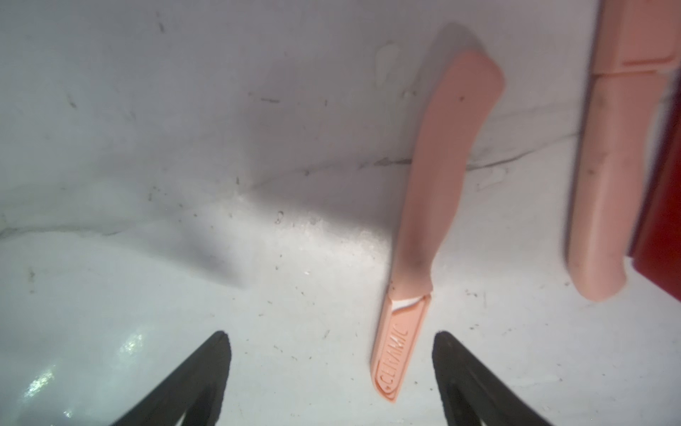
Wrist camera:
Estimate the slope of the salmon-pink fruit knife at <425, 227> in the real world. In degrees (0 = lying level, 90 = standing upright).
0°
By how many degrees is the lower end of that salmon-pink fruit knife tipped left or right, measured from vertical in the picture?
14° left
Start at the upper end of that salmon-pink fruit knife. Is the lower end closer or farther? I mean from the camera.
farther
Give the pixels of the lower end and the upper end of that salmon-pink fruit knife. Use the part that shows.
<383, 397> and <468, 50>
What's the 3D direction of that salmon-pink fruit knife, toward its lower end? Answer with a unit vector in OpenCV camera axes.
x=-0.05, y=0.87, z=0.49
